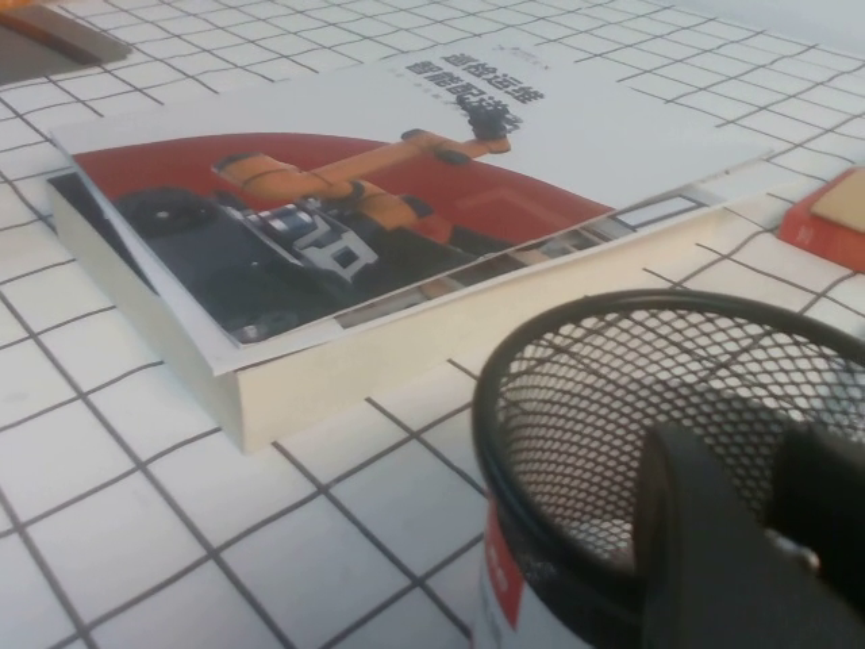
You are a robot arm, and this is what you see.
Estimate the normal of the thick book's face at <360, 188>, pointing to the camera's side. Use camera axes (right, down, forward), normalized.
x=0.03, y=-0.80, z=-0.59

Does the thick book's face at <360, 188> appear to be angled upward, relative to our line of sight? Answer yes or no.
Yes

